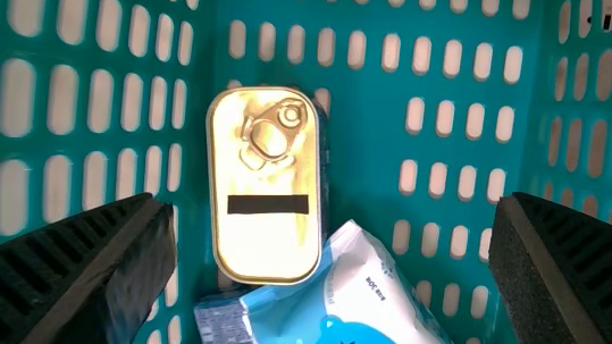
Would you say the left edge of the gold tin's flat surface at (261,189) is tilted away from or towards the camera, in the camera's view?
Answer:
Away from the camera.
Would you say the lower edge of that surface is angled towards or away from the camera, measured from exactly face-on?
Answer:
Away from the camera.
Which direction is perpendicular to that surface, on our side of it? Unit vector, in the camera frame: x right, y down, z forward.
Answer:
x=-0.15, y=0.15, z=-0.98
